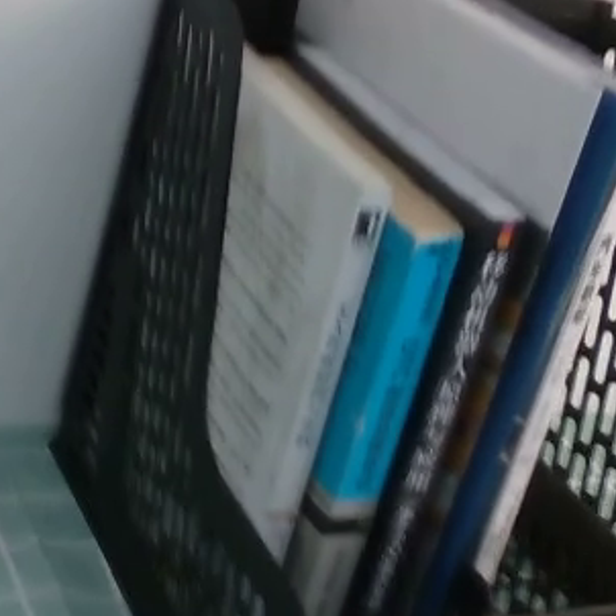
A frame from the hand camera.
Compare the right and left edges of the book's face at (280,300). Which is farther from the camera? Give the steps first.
Normal (right, down, forward): (-0.88, -0.01, -0.48)
Result: left
